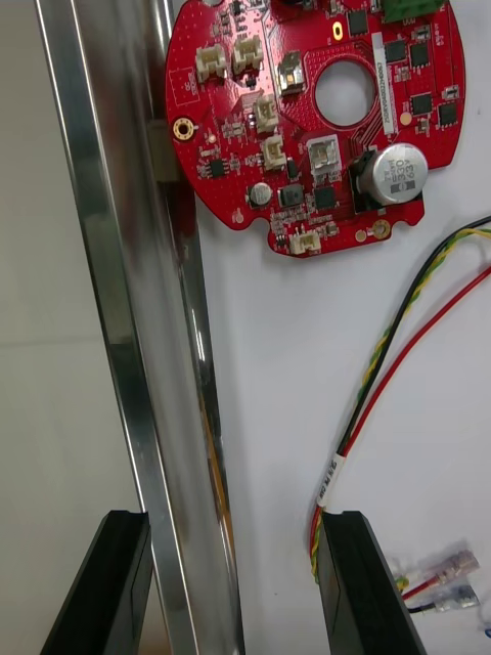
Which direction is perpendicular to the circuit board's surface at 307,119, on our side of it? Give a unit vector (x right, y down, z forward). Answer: [0.07, 0.24, -0.97]
